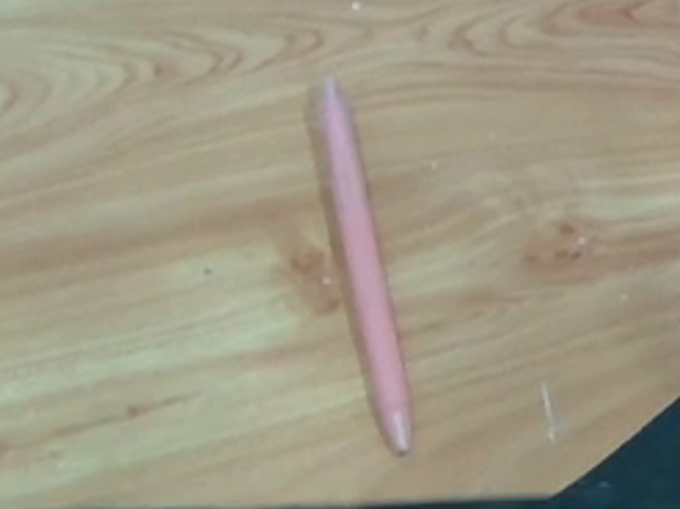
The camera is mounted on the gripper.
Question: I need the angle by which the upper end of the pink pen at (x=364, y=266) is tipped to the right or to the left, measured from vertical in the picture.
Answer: to the left by 11°

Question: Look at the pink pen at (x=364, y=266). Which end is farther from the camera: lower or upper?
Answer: the upper end

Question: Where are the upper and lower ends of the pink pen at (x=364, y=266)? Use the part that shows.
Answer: (x=327, y=78) and (x=401, y=453)

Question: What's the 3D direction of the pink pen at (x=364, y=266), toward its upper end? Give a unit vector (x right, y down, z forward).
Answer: (-0.17, -0.91, 0.37)

